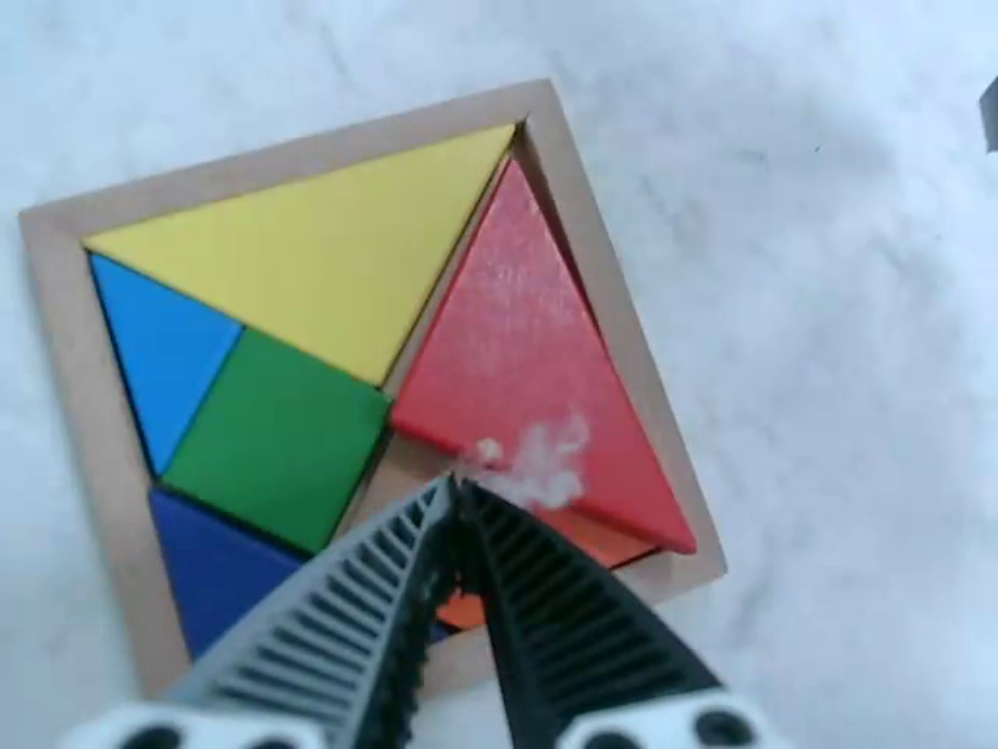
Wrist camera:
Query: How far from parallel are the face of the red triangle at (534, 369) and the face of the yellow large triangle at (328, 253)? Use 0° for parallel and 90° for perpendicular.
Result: 6°
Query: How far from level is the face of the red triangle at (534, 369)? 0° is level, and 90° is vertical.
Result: 6°
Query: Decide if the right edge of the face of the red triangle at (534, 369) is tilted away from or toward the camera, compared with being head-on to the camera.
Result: away
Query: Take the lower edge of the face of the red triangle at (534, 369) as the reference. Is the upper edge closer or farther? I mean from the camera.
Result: farther
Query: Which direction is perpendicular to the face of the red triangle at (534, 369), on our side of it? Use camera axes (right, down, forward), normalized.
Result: x=0.15, y=-0.24, z=-0.96
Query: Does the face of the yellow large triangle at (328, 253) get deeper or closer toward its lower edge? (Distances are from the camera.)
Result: closer
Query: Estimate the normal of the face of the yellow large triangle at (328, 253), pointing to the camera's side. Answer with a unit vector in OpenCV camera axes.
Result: x=0.11, y=-0.15, z=-0.98
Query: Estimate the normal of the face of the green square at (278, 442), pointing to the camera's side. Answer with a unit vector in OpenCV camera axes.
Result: x=0.11, y=-0.16, z=-0.98
